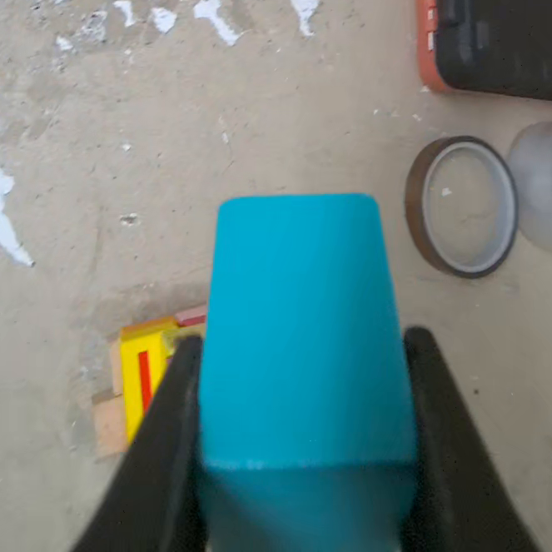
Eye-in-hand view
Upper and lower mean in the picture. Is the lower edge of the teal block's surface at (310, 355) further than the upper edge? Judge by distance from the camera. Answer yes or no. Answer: No.
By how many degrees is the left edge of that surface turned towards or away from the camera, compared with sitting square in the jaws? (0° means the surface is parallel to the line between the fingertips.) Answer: 1 degree towards.
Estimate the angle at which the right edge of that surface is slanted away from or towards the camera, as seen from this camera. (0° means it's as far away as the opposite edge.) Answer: 3 degrees away.
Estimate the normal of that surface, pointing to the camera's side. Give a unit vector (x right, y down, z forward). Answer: x=0.00, y=-0.52, z=-0.86
